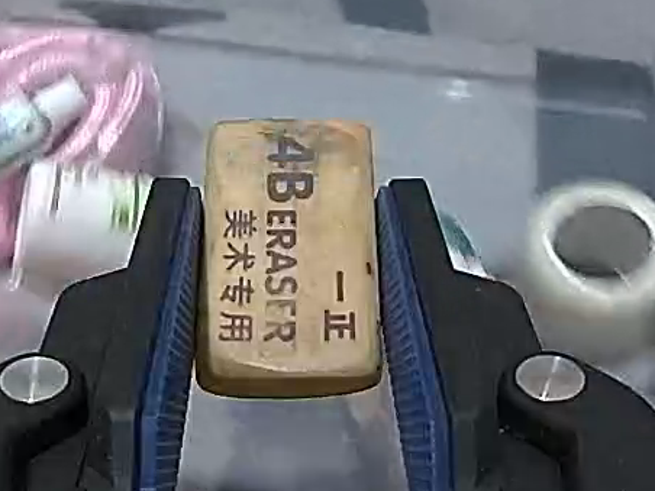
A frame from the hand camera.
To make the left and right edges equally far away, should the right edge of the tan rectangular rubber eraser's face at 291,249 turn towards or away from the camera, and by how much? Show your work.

Normal (right, down, forward): (0.10, -0.50, -0.86)
Result: Turn it 5° towards the camera.

